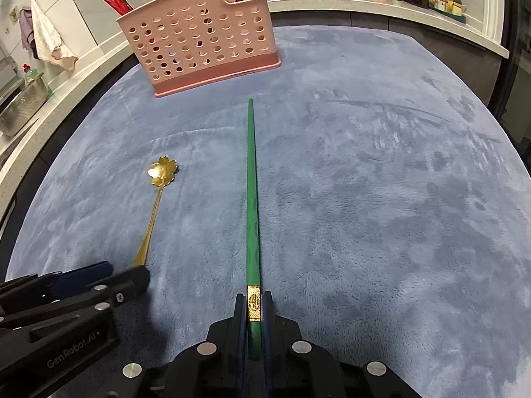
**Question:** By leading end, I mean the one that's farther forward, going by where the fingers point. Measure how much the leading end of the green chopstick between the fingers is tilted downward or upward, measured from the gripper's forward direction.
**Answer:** 47° up

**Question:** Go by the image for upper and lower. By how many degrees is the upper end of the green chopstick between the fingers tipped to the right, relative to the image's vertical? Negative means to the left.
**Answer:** -1

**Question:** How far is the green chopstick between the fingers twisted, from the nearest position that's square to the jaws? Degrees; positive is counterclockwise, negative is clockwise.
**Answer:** 2

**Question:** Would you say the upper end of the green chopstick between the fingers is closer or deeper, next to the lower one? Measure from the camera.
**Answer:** deeper

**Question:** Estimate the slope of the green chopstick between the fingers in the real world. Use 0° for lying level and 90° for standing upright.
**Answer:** 2°

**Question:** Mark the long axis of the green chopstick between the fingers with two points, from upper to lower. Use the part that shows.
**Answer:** 250,99 and 255,360

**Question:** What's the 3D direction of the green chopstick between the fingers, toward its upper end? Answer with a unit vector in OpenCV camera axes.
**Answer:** x=-0.05, y=-0.78, z=0.62

